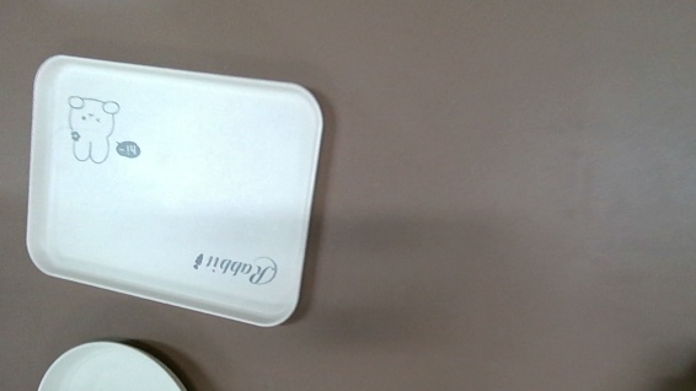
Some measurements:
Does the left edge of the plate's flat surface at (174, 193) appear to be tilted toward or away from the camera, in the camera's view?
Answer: away from the camera
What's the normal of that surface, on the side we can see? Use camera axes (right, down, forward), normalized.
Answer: [-0.32, -0.02, -0.95]
